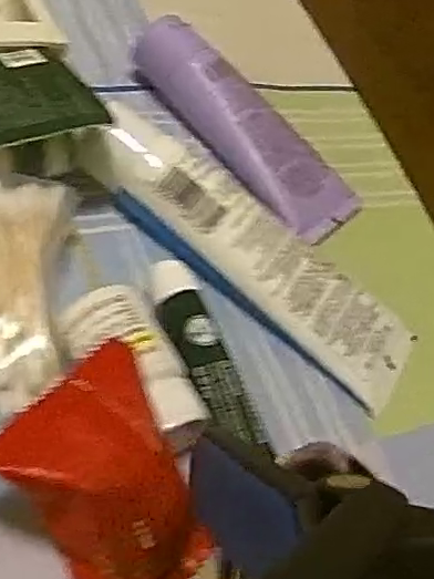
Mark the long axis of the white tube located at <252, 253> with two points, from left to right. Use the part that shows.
<97, 126> and <401, 385>

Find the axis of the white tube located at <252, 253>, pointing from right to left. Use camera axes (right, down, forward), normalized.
[-0.77, -0.64, -0.05]

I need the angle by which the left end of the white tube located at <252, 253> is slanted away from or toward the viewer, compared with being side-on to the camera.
4° toward the viewer.

